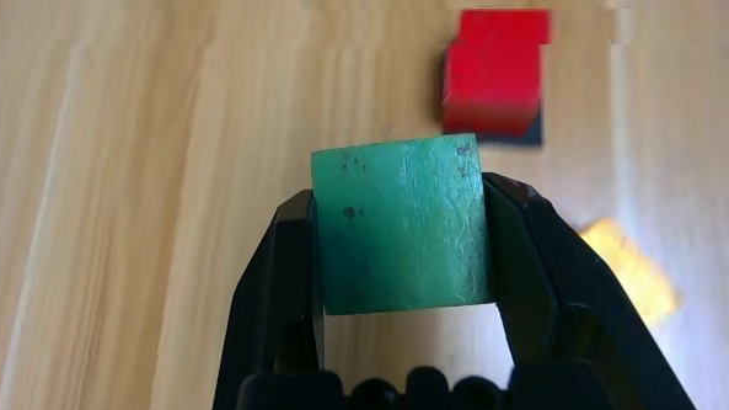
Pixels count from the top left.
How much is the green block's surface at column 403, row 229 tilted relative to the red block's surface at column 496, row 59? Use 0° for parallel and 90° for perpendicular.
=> 9°
